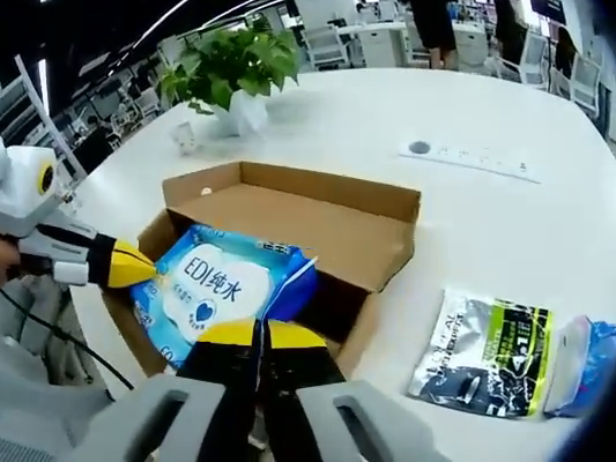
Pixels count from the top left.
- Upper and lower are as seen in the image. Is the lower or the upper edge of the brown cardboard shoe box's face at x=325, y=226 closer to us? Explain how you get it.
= Normal (right, down, forward): [0.05, -0.91, -0.42]
Result: lower
